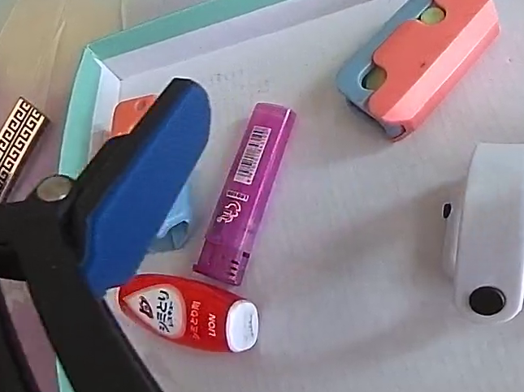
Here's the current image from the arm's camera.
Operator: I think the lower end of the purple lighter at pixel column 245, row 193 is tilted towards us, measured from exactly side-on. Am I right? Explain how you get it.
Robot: Ends: lower column 215, row 281; upper column 278, row 103
Axis, upper to lower (right, down, forward): x=-0.33, y=0.92, z=-0.21
Result: Yes
